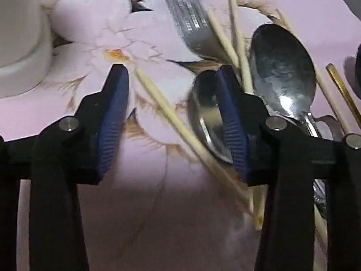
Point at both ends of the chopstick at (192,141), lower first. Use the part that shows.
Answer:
(251,207) and (136,69)
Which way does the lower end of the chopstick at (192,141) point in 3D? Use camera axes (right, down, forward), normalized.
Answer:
x=0.61, y=0.79, z=-0.05
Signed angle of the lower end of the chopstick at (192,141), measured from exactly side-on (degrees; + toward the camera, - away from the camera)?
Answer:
1
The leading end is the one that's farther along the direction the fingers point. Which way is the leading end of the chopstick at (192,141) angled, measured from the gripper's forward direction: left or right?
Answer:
Left.
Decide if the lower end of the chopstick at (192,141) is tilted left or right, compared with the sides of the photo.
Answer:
Right.
